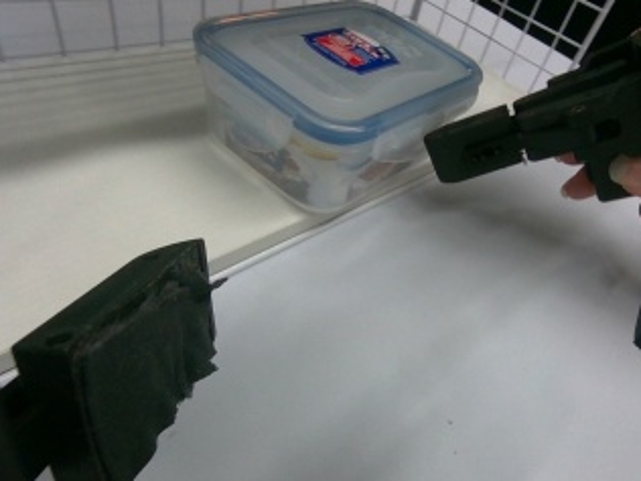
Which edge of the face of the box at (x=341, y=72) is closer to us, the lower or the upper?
the lower edge
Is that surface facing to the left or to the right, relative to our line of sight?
right
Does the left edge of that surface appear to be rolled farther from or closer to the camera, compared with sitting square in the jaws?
closer
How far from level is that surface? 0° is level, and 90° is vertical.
2°
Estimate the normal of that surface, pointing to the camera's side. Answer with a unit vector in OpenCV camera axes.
x=0.14, y=-0.64, z=-0.75
